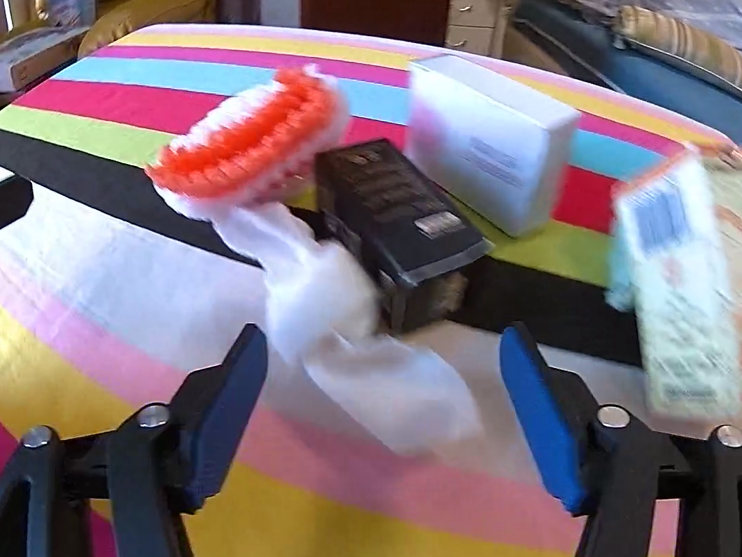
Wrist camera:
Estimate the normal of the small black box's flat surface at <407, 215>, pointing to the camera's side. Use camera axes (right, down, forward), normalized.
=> [0.02, -0.64, -0.77]
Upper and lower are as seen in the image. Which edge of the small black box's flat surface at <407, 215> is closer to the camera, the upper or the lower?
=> Lower.
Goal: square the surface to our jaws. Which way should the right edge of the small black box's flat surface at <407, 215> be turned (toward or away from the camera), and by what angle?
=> Turn it 2° toward the camera.
